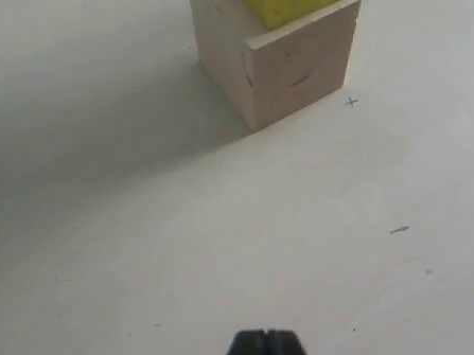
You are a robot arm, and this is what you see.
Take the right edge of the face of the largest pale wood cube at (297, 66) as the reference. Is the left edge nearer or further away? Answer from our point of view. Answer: nearer
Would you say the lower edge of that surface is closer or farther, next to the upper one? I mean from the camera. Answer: farther
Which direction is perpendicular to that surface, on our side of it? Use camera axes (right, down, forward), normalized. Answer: x=0.51, y=0.73, z=-0.45
